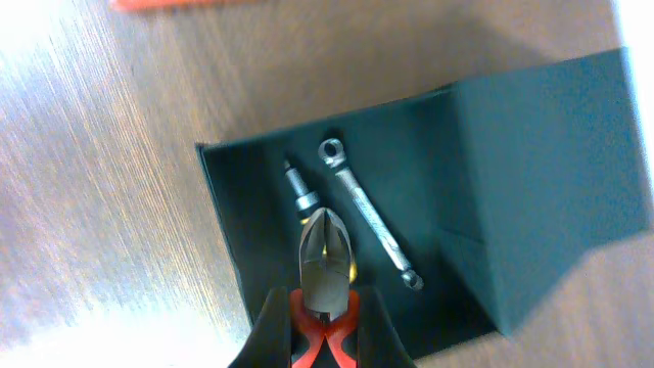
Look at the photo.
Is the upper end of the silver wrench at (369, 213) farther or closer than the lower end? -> Closer
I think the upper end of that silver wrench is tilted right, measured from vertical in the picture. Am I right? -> No
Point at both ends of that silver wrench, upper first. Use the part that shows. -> (323, 141) and (418, 290)
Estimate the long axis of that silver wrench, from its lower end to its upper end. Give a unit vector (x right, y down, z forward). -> (-0.54, -0.83, -0.15)
